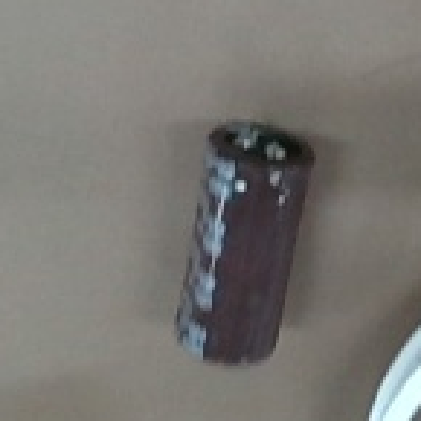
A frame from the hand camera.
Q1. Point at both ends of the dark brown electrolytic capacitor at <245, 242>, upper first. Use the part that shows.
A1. <269, 125> and <220, 363>

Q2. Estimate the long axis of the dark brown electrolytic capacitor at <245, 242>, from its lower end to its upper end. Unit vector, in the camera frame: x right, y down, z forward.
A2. [0.18, -0.93, -0.33]

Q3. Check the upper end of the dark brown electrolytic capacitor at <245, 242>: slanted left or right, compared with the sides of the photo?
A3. Right

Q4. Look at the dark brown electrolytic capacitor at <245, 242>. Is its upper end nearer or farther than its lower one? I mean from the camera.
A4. Nearer

